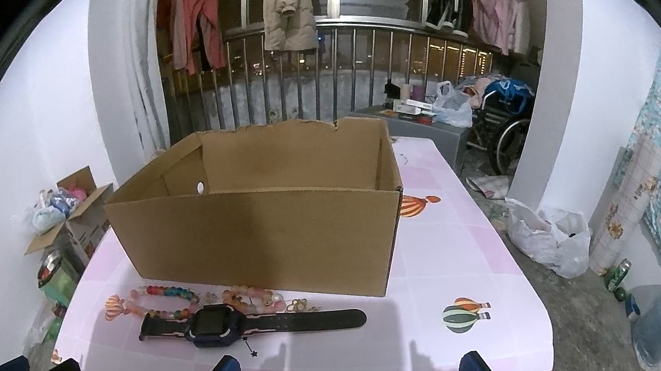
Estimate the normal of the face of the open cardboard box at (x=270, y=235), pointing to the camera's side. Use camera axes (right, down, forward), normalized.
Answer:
x=-0.12, y=0.53, z=-0.84
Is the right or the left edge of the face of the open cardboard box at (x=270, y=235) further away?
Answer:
Left
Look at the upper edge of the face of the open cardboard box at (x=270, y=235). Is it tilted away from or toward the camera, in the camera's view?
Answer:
Toward
